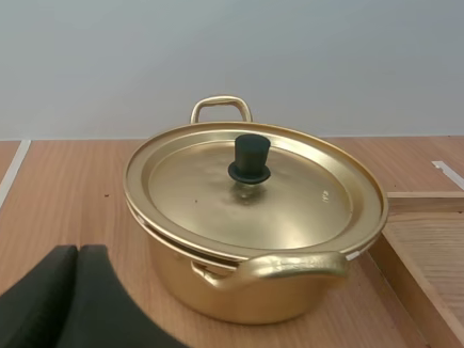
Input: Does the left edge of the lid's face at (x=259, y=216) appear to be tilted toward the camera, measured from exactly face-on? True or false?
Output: true
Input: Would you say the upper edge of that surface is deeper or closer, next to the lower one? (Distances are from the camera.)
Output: deeper
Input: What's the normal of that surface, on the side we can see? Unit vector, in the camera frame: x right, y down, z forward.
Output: (0.10, -0.85, -0.52)
